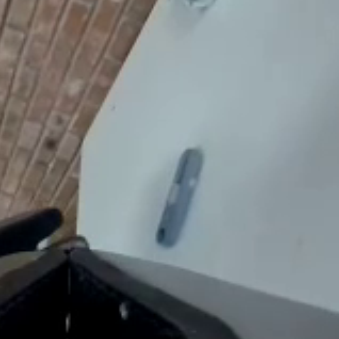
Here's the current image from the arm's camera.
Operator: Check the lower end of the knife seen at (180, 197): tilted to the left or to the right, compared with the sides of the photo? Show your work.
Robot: Ends: lower (163, 247); upper (195, 147)
Result: left
